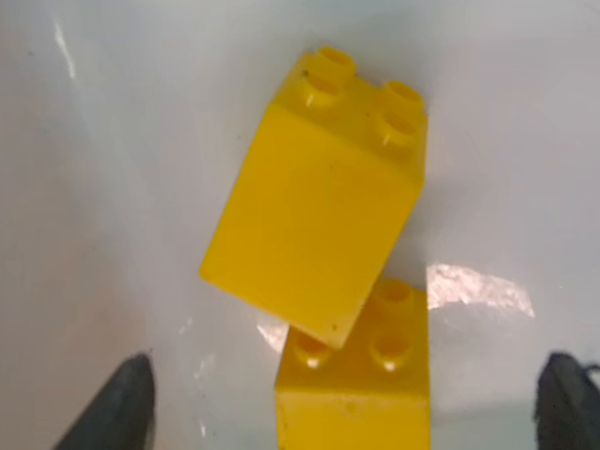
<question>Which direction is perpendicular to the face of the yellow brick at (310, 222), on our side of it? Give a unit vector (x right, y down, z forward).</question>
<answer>[-0.15, 0.48, -0.87]</answer>
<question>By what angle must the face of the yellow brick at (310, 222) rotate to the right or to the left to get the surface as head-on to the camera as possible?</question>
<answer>Turn it 9° right.</answer>
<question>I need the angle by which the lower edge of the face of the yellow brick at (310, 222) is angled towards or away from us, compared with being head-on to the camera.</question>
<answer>29° away.</answer>
